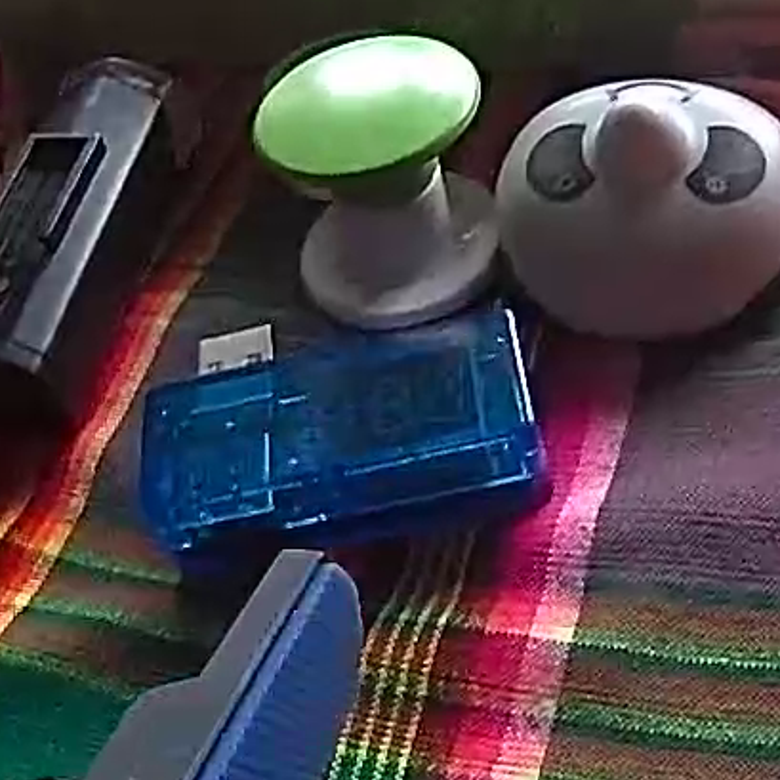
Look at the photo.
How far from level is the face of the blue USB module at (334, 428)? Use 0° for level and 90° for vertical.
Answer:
5°
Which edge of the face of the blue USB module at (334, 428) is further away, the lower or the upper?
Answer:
upper
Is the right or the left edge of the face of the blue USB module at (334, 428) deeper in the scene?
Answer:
left
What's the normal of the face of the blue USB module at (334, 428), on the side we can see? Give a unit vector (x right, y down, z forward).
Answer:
[-0.26, -0.54, -0.80]
